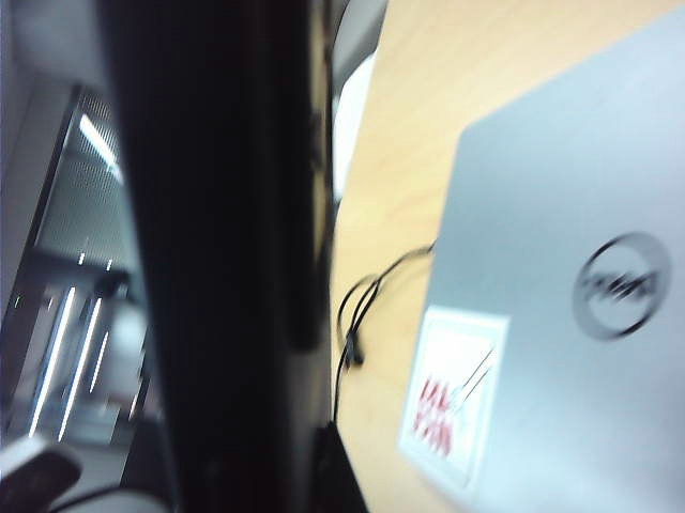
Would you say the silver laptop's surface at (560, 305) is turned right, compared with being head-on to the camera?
No
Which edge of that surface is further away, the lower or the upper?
Upper
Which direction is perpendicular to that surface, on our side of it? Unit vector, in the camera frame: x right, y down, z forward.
x=-0.93, y=-0.23, z=-0.28
